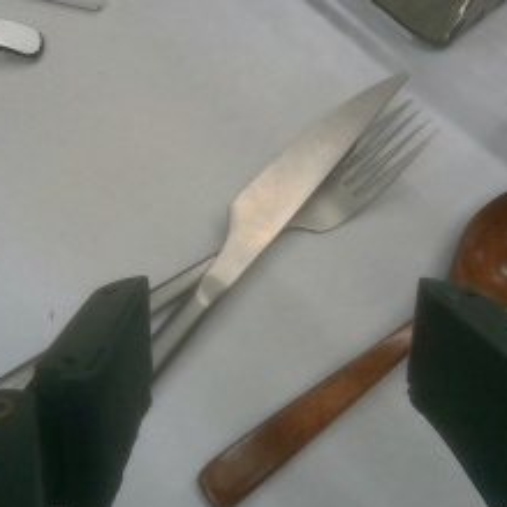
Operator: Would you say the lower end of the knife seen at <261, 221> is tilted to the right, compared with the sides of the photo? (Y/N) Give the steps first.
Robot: Ends: lower <144, 366>; upper <390, 63>
Result: N
